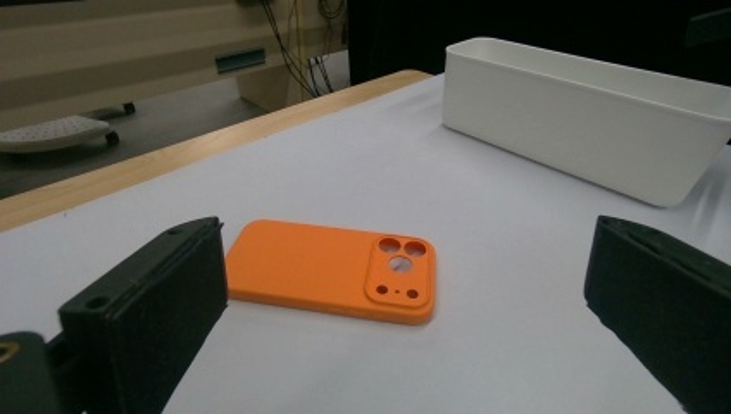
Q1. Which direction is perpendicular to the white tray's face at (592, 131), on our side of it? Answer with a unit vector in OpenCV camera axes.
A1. [-0.69, 0.47, -0.55]

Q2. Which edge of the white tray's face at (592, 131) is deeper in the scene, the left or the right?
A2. Left

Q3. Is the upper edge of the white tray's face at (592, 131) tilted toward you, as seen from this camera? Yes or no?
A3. Yes

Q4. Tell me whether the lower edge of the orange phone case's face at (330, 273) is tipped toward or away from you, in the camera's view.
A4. Toward

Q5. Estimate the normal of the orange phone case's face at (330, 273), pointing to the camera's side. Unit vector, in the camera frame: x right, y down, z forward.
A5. [0.01, -0.79, -0.62]

